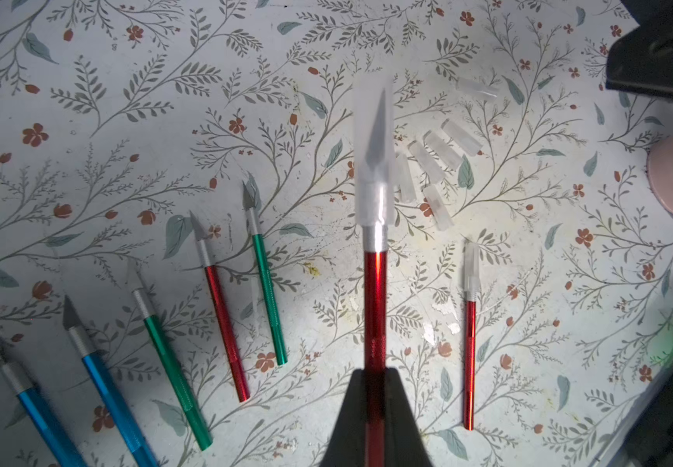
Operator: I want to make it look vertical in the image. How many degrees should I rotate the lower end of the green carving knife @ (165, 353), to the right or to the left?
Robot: turn it left by 24 deg
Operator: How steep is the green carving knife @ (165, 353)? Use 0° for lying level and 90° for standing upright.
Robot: 0 deg
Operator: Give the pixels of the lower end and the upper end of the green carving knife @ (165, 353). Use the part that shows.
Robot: (207, 447) and (125, 261)
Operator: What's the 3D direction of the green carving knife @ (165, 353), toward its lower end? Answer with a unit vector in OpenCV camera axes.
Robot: [0.47, 0.87, -0.14]
